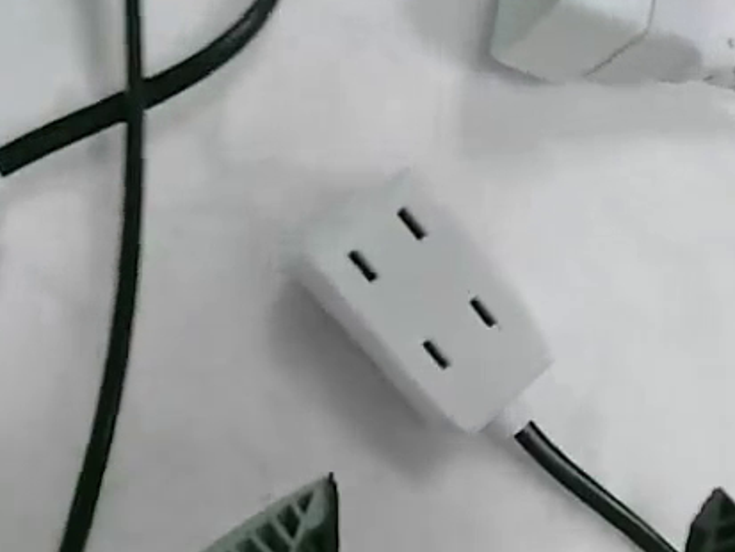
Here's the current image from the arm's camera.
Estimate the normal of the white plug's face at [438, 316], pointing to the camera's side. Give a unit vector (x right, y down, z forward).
(0.23, -0.16, -0.96)
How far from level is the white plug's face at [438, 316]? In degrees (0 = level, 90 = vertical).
5°.
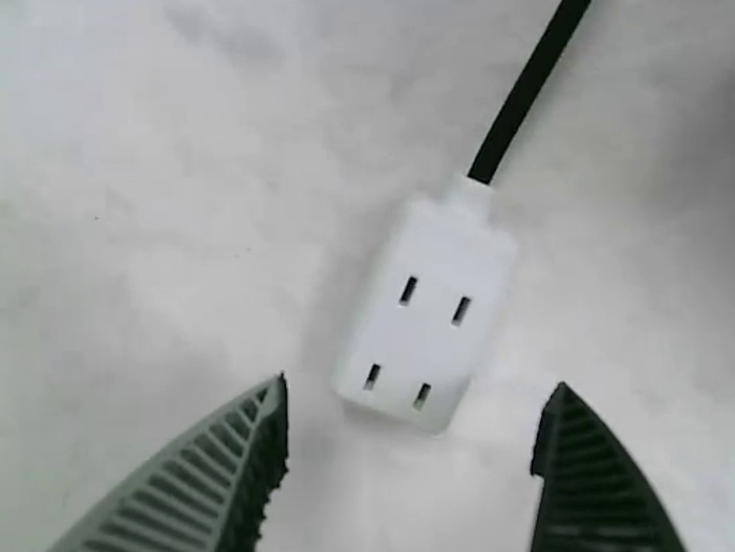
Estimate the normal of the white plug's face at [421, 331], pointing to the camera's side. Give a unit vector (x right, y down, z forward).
(-0.06, 0.16, -0.98)
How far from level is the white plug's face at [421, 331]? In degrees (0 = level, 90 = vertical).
5°.
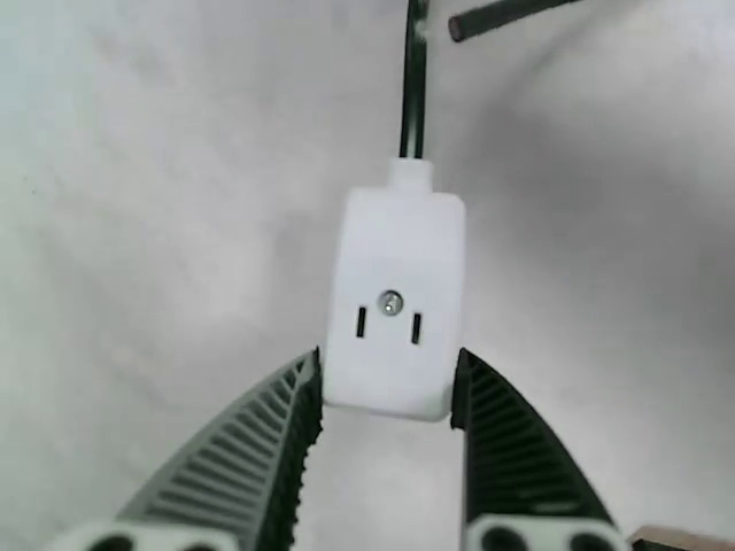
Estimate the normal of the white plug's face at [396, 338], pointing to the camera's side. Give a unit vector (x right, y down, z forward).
(-0.15, 0.04, -0.99)
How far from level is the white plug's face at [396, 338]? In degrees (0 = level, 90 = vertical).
9°.
